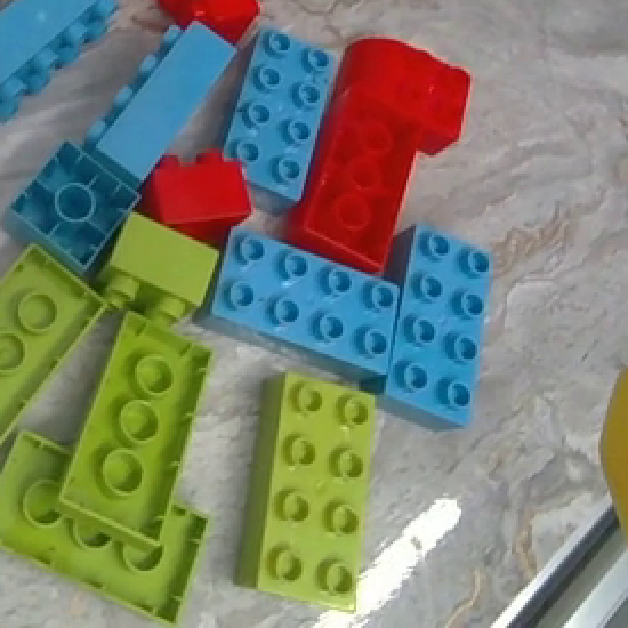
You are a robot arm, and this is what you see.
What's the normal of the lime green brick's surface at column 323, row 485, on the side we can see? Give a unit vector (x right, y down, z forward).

[0.40, -0.21, -0.89]

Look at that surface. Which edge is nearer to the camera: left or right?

the left edge

